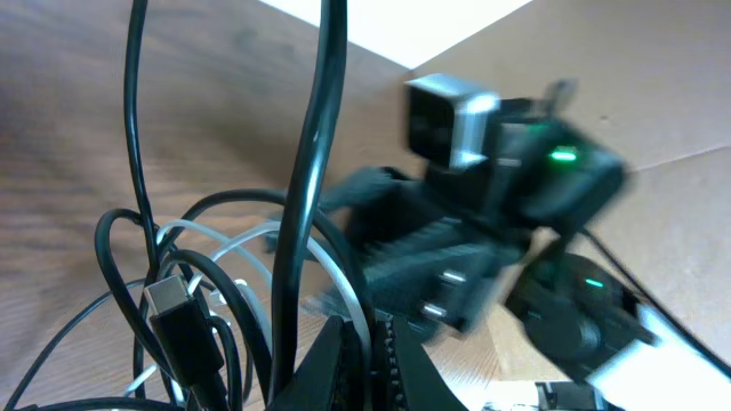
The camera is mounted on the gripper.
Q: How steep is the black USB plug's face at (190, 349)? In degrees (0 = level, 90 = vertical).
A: 32 deg
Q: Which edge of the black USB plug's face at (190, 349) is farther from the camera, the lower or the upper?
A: the lower edge
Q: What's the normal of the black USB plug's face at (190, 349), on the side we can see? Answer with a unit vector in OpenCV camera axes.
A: x=0.50, y=0.12, z=-0.86
